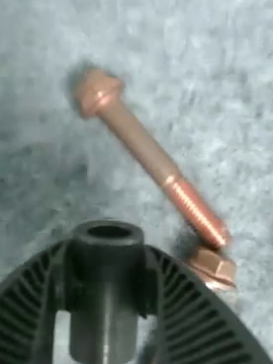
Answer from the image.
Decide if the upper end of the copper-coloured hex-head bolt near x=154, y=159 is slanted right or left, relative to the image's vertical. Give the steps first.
Ends: upper x=83, y=74; lower x=225, y=245
Result: Left
